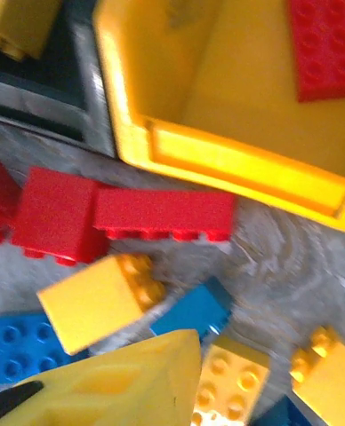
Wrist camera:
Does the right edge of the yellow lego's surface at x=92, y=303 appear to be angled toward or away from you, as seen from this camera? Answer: Toward me.
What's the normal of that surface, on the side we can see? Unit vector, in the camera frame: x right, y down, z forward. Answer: [-0.26, -0.05, -0.96]
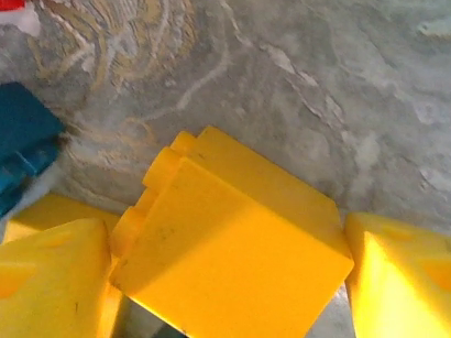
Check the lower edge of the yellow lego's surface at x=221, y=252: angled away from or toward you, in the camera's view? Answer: Away from me.
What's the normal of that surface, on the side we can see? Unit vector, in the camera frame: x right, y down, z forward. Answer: [-0.04, 0.25, -0.97]
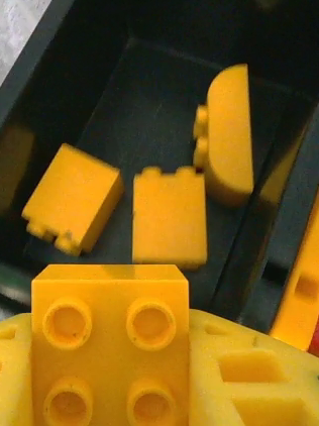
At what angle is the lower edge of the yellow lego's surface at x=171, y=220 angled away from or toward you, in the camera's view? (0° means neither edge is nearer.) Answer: 12 deg toward me.
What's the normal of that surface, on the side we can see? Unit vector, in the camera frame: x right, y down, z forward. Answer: [-0.01, -0.22, -0.98]
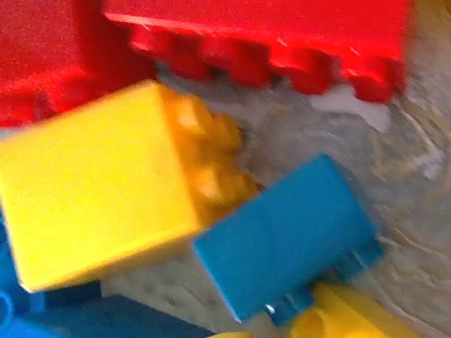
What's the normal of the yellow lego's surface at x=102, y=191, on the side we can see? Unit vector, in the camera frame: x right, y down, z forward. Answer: [-0.39, -0.12, -0.91]
